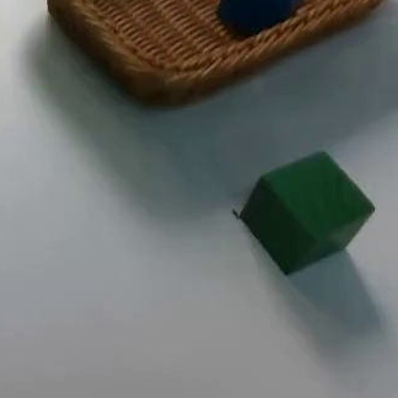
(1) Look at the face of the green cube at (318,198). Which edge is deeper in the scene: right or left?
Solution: Right
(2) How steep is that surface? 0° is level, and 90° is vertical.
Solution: 2 deg
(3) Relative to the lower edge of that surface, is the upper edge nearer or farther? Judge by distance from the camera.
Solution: Farther
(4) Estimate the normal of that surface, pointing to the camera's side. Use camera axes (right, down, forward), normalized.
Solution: x=0.24, y=-0.52, z=-0.82
